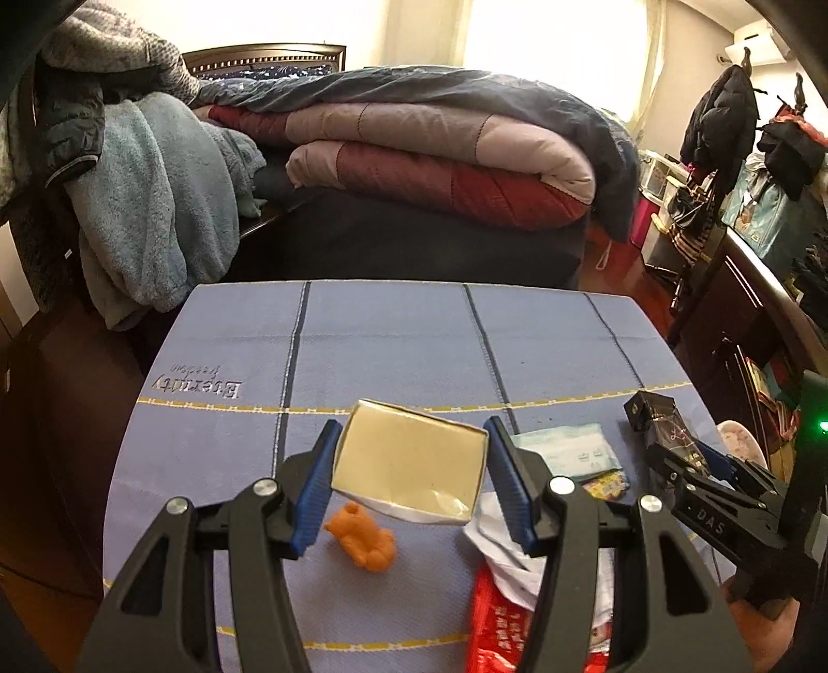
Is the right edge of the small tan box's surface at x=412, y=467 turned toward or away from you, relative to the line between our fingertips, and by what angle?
0 degrees

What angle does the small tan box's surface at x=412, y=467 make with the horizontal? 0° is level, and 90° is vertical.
15 degrees

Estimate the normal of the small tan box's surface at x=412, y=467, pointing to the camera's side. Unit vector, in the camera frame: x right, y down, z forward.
[0.02, -0.51, -0.86]

